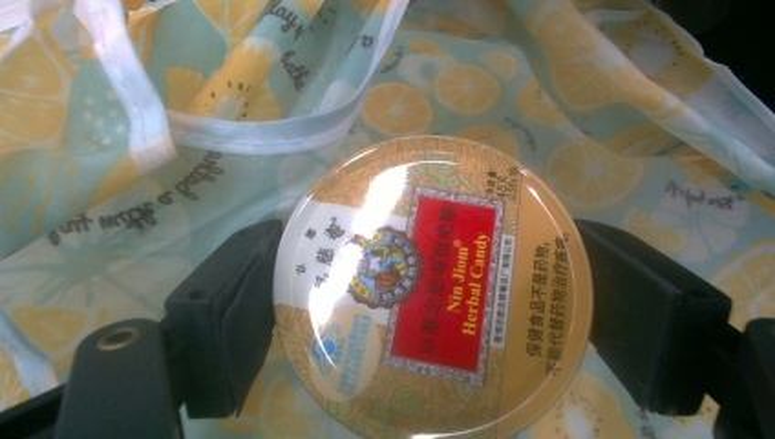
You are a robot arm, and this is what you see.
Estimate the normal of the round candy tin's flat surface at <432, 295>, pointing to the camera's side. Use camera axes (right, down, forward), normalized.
x=0.00, y=-0.31, z=-0.95

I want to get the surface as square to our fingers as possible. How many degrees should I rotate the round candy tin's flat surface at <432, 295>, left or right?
0°.

